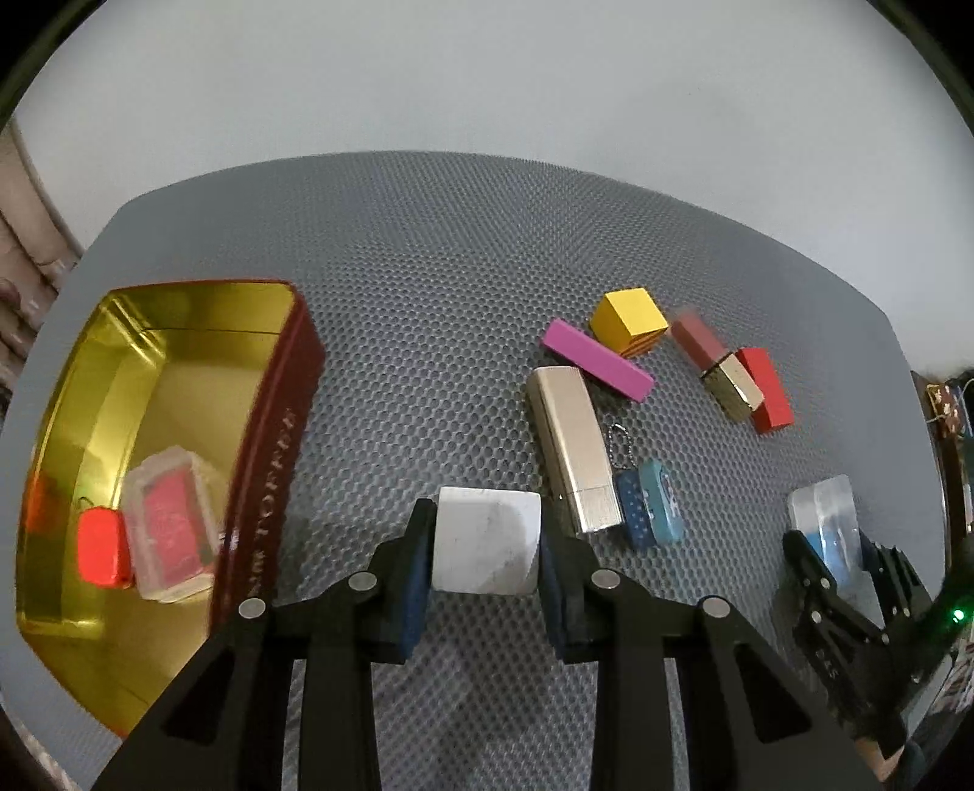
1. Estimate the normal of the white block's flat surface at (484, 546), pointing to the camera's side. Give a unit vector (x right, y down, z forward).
(0.05, -0.36, -0.93)
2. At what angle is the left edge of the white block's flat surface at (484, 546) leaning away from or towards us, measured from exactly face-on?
2° towards
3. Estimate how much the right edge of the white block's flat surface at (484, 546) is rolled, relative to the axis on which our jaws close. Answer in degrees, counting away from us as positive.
2
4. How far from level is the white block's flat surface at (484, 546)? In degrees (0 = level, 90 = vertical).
5°
